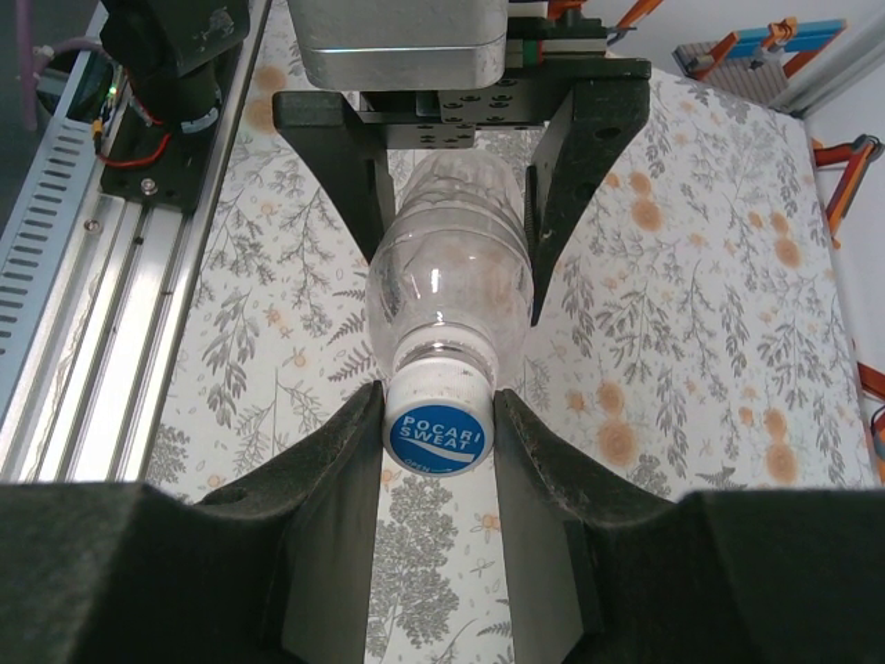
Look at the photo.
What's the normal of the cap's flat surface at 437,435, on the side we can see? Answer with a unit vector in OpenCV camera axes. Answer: [-0.05, 0.48, -0.88]
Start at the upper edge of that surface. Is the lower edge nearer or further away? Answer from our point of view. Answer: Further away
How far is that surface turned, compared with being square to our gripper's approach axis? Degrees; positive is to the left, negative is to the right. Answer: 2
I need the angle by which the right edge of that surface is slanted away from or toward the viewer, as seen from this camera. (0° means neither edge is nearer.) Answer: Toward by 4 degrees
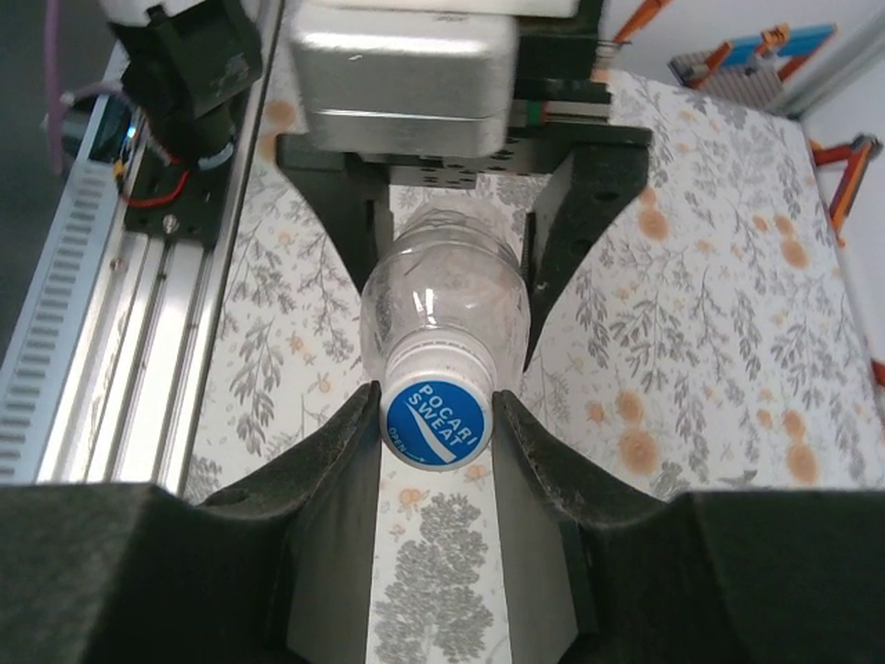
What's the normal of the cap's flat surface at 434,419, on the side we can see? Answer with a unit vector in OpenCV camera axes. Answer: [-0.04, 0.33, -0.94]
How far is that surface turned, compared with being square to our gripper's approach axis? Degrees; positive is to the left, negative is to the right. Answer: 2
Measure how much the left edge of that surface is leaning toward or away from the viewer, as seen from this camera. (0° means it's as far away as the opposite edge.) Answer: Away by 4 degrees
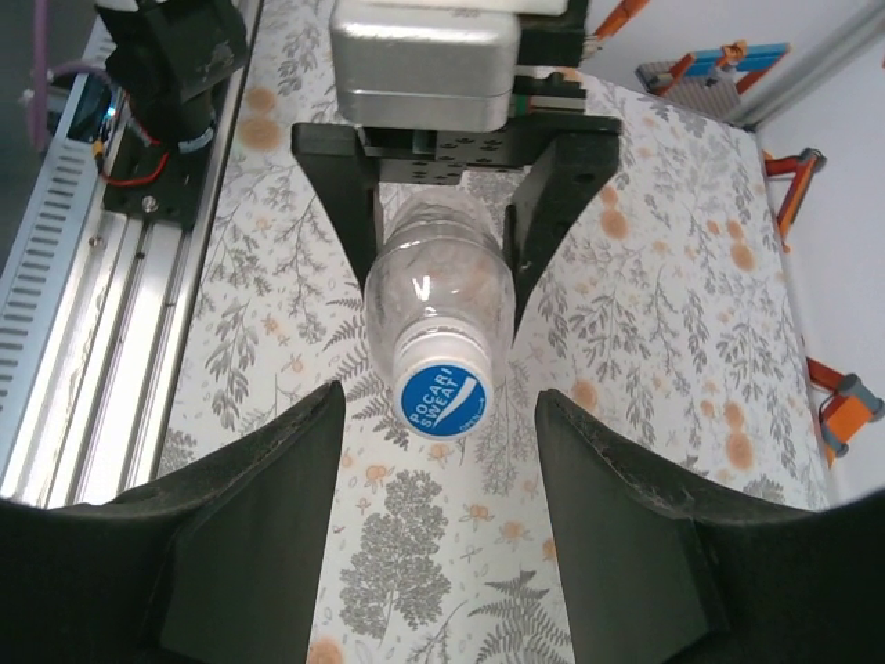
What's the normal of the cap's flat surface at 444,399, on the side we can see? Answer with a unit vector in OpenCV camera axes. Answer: [0.07, 0.47, -0.88]
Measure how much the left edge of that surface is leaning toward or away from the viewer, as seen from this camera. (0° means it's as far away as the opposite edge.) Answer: Toward by 5 degrees
